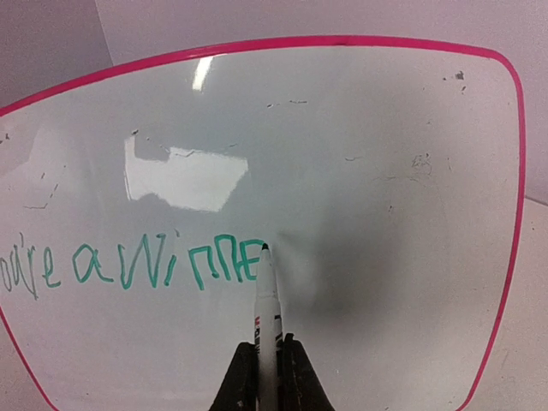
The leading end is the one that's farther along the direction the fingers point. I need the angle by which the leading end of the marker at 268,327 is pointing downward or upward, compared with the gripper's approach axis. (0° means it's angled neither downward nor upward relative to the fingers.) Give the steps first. Ends: upper 266,243; lower 270,410
Axis, lower to upper (right, down, forward): x=-0.03, y=-0.35, z=0.94
Fingers: x=-0.02, y=-0.44, z=0.90
Result: Down by 6 degrees
